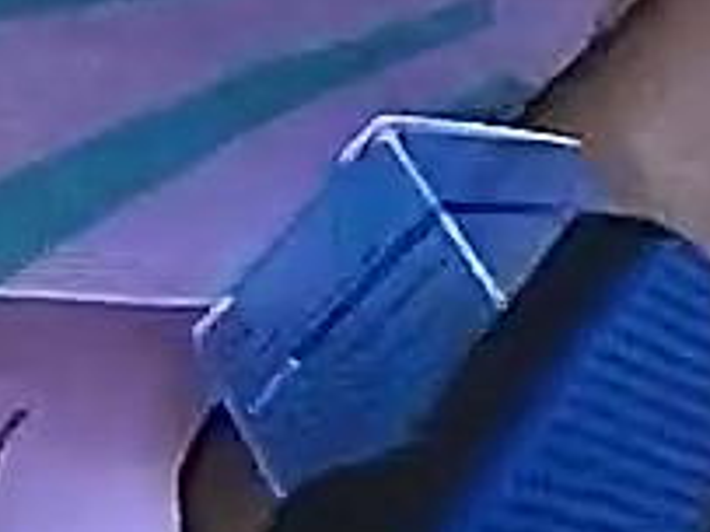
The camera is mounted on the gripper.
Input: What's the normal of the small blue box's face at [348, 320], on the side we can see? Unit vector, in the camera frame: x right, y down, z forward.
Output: (-0.65, -0.08, -0.76)
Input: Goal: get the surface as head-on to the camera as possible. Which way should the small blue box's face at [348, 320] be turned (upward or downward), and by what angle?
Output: turn it 5° downward
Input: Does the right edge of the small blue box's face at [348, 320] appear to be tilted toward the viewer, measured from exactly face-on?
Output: yes
